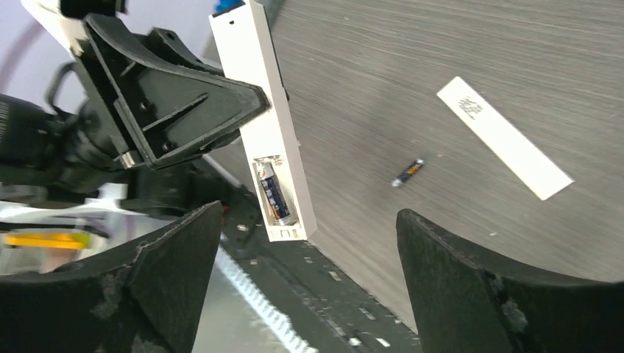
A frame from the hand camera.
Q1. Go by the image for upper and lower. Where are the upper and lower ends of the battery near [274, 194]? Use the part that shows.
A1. [262, 162] and [285, 226]

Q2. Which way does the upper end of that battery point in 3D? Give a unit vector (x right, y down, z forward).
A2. (-0.32, -0.93, -0.17)

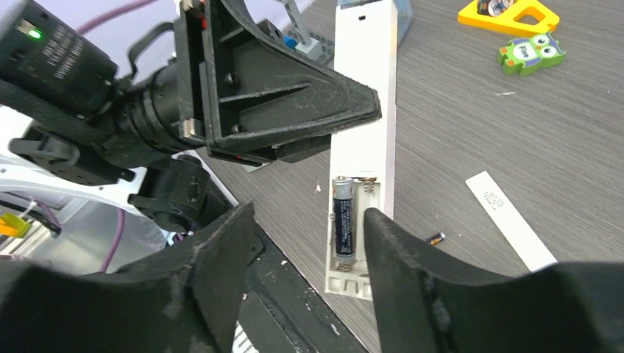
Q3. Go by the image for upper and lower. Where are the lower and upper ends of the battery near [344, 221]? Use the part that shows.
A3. [346, 268] and [341, 176]

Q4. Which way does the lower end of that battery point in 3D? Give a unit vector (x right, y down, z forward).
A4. (0.05, 1.00, -0.03)

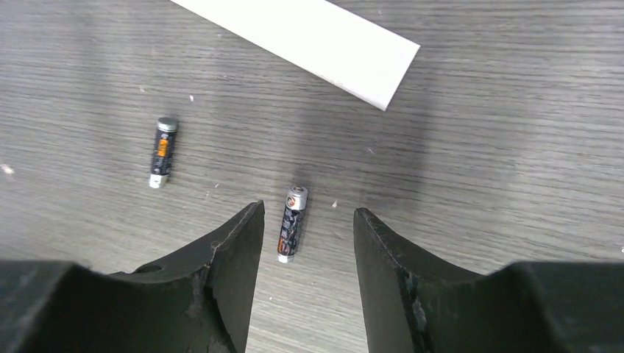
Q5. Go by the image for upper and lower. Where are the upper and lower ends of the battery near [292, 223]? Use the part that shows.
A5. [299, 186] and [284, 262]

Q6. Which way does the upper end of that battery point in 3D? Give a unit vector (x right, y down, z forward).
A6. (0.20, -0.92, -0.34)

